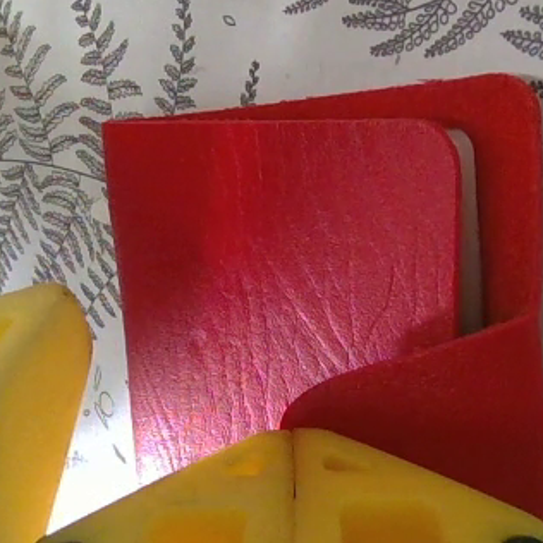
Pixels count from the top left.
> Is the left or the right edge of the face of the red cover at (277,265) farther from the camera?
the left edge
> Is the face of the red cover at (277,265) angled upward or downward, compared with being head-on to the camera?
downward
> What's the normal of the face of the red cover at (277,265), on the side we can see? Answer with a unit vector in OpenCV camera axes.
(-0.62, 0.24, -0.74)
